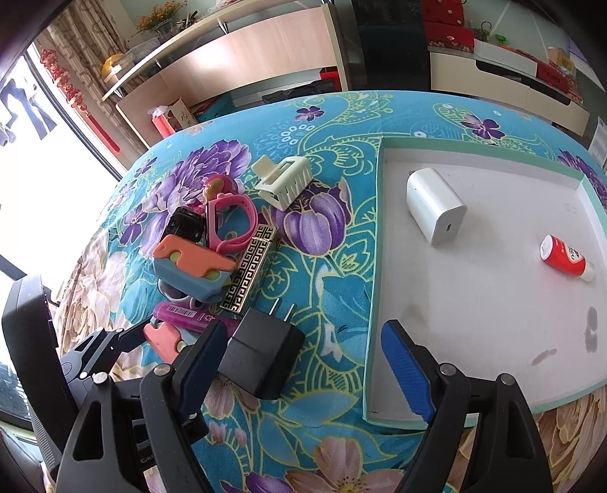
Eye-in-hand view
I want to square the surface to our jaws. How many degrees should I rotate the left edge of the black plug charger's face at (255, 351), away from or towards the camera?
Turn it towards the camera by 14 degrees.
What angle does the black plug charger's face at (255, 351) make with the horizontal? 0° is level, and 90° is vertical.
7 degrees.
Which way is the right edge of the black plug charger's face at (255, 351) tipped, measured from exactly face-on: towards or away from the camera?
Towards the camera.
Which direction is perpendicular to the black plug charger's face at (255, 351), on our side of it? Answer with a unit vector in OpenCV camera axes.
x=-0.24, y=-0.61, z=-0.76
